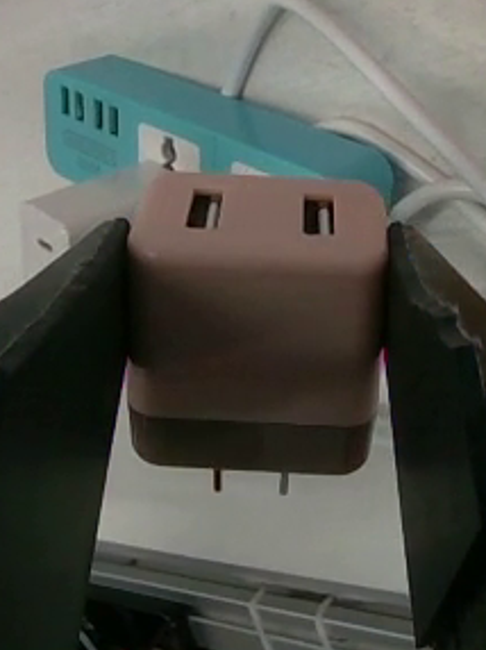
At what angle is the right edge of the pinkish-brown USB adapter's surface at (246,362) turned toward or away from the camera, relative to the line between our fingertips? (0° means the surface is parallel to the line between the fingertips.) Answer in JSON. {"direction": "toward", "degrees": 2}
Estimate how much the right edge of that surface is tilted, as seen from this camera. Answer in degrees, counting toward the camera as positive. 6
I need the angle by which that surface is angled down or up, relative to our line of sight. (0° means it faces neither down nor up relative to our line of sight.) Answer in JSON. {"direction": "down", "degrees": 37}
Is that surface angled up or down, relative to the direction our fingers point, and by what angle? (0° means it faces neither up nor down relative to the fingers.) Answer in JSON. {"direction": "up", "degrees": 28}
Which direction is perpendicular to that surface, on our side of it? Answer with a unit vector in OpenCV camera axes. (-0.08, 0.57, -0.82)
